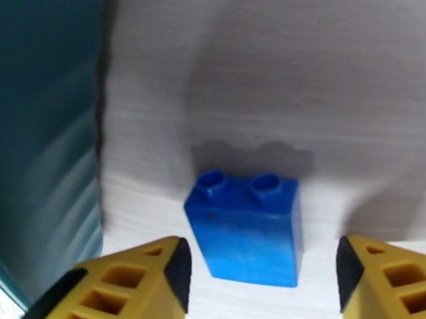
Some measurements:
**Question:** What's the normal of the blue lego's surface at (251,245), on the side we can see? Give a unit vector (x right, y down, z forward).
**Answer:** x=-0.32, y=0.57, z=-0.75

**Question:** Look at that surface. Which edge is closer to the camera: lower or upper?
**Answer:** Upper.

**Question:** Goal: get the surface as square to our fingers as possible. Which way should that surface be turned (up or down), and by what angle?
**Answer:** Turn it 2° down.

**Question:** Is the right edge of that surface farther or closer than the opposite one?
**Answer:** Closer.

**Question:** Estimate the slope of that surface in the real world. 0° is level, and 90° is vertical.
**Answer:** 2°.

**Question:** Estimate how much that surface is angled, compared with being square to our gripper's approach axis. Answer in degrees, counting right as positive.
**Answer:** -10

